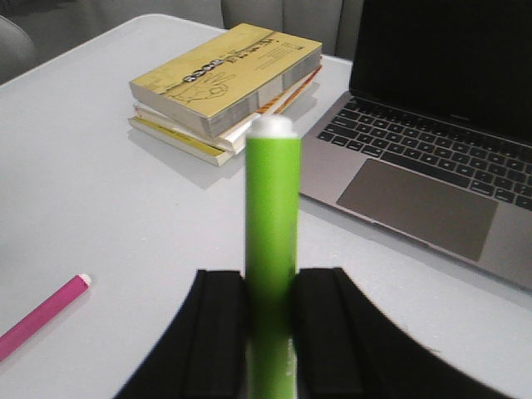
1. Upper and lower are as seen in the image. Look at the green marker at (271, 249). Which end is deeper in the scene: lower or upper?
Lower.
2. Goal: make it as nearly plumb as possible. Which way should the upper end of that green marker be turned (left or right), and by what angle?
Turn it 7 deg left.
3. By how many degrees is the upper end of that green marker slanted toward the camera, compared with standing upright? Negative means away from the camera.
-31
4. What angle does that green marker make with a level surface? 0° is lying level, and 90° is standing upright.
58 deg.
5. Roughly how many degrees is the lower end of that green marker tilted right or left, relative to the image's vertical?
0 deg.
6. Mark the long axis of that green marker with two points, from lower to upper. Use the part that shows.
(269, 398) and (272, 115)
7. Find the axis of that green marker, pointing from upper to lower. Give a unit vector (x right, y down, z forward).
x=-0.01, y=0.97, z=0.26
